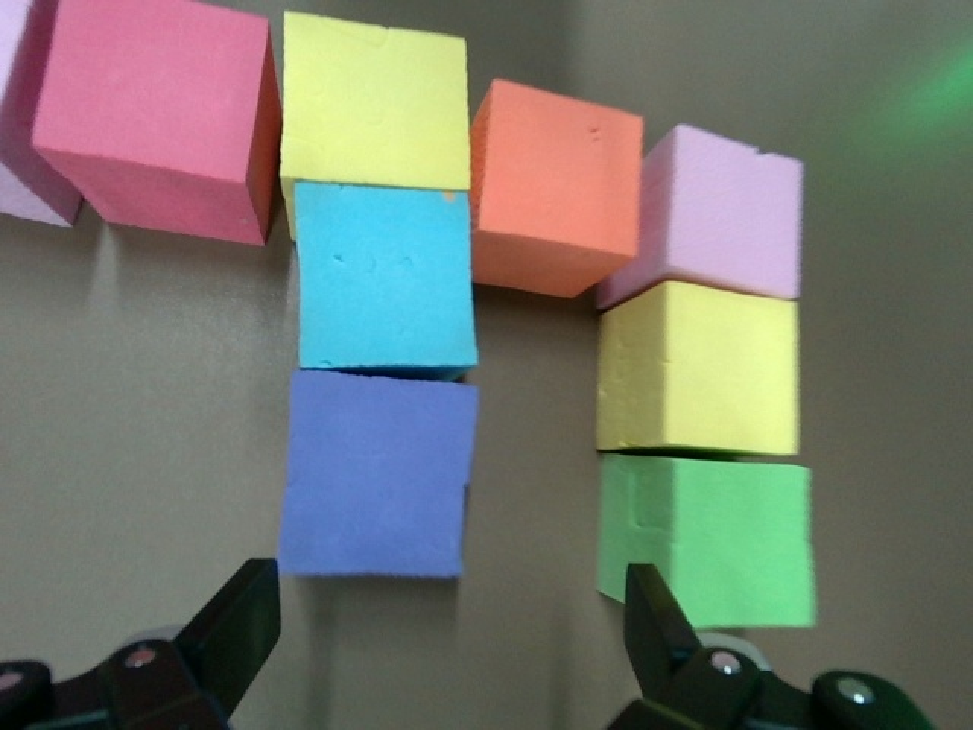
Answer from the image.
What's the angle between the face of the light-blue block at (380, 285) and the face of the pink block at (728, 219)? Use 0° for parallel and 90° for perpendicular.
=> 0°.
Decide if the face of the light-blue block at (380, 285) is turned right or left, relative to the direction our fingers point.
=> Right.
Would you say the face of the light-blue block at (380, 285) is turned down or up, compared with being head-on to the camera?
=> Up.
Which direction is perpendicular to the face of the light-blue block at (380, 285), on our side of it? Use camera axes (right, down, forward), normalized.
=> [0.26, -0.15, -0.95]
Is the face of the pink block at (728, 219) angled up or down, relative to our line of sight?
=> Up.
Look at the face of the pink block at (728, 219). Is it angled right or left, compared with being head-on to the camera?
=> Right.
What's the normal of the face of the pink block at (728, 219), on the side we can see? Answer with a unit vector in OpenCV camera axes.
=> [0.26, -0.15, -0.95]
